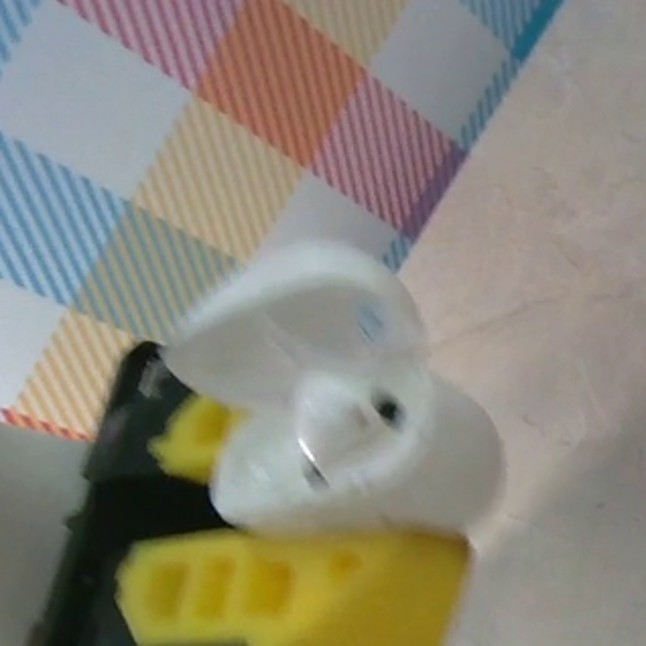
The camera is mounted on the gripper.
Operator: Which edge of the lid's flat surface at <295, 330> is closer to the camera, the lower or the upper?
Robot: upper
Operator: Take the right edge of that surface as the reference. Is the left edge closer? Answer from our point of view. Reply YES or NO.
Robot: NO
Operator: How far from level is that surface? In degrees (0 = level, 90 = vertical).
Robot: 72°
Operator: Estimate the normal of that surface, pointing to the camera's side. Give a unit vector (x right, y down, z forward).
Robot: [-0.38, 0.64, -0.66]
